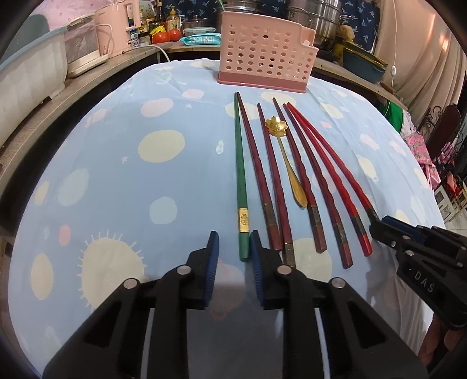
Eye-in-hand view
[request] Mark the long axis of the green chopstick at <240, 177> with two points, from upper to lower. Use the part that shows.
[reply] <235, 92> and <245, 261>
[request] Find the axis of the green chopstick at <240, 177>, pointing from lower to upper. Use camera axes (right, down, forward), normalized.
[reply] [-0.02, -0.82, 0.57]
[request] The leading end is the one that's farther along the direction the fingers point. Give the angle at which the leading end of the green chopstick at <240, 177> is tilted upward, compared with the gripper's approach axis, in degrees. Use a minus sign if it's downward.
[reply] 40
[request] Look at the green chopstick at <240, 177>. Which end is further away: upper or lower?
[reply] The upper end
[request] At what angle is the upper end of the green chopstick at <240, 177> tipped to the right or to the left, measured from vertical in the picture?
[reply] 3° to the left
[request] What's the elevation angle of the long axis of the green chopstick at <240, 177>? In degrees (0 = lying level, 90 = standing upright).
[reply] 0°
